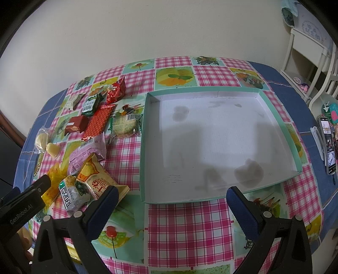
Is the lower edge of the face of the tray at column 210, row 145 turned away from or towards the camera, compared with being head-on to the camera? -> Towards
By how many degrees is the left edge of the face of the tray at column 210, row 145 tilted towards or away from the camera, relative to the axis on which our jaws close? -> 6° away
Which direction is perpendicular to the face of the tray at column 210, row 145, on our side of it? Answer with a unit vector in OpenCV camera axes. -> x=-0.12, y=-0.55, z=-0.83
